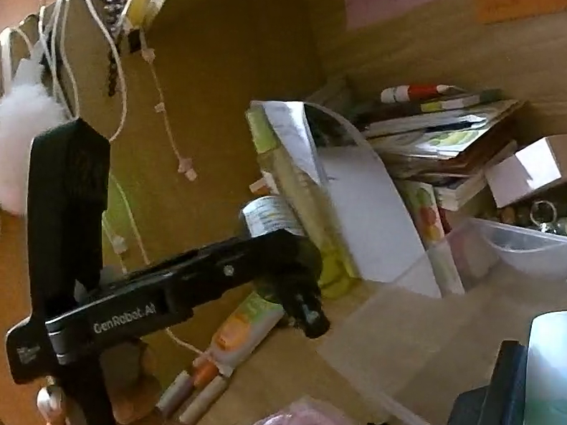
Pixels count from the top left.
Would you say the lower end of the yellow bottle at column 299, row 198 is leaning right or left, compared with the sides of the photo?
right
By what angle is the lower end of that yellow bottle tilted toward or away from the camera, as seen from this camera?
18° away from the camera
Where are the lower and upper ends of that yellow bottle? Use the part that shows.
column 356, row 286 and column 249, row 107
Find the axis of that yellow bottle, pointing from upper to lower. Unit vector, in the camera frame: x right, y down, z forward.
(0.54, 0.79, 0.29)
